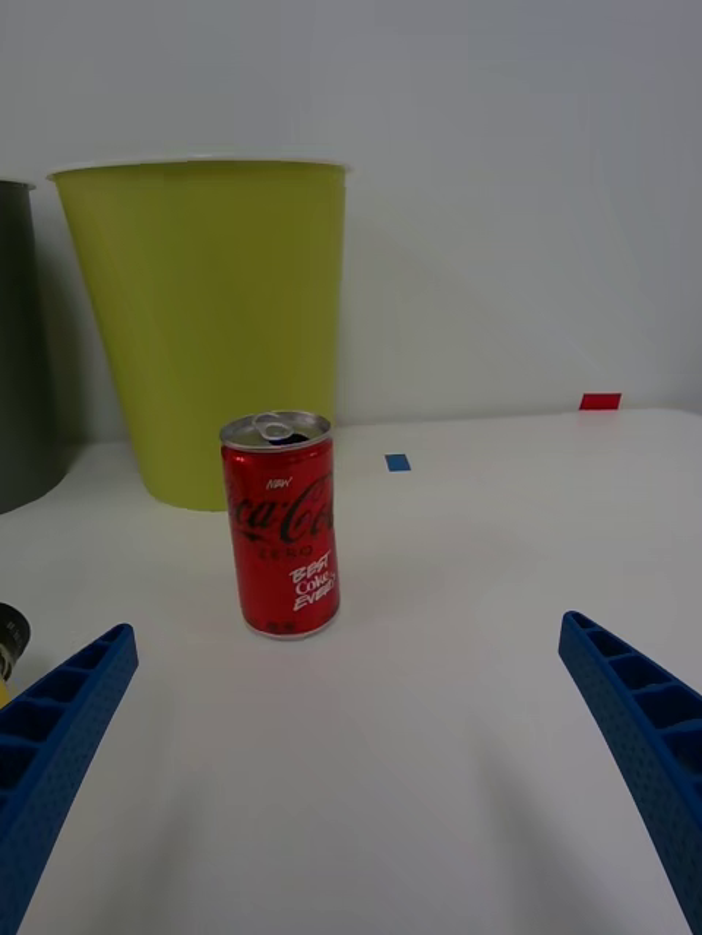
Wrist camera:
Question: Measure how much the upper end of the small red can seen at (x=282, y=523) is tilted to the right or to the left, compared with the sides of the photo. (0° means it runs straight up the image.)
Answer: to the left by 5°

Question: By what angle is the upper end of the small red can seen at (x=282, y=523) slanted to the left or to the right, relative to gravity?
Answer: 0°

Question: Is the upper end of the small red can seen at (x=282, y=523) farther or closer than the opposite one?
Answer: closer

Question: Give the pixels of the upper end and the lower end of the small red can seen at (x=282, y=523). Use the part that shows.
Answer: (x=273, y=412) and (x=291, y=637)

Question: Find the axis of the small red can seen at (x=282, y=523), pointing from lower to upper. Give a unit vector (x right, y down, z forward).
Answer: (-0.02, -0.92, -0.39)

